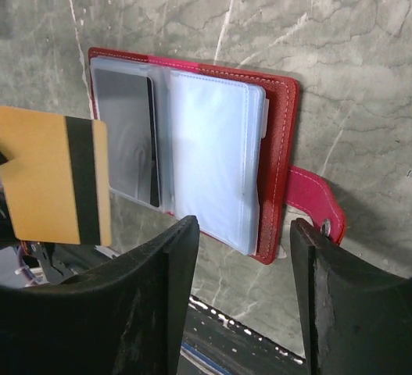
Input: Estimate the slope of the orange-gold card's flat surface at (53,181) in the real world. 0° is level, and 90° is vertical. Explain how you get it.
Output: Normal (right, down, forward): [-0.02, 0.49, -0.87]
Up: [-0.66, 0.33, -0.67]
Result: 41 degrees
